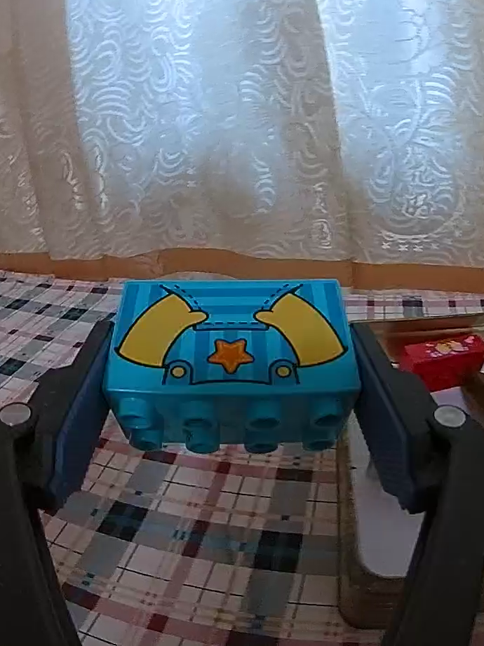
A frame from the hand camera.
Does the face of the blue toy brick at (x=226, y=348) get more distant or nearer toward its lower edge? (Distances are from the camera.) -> nearer
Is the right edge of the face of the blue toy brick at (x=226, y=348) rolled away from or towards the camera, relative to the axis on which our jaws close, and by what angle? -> towards by 2°
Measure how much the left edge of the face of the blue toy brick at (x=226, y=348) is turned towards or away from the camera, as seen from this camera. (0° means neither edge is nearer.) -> away by 2°
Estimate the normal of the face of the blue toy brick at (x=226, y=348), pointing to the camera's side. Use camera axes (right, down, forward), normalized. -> [-0.01, -0.63, -0.78]
